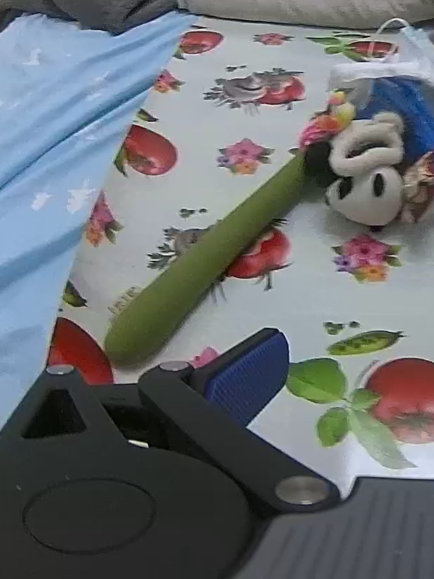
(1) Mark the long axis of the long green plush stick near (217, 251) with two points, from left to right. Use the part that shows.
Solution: (110, 362) and (333, 146)
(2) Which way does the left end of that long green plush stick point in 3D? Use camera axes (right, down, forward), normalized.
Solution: (-0.64, 0.64, -0.42)
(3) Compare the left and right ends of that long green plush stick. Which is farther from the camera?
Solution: the right end
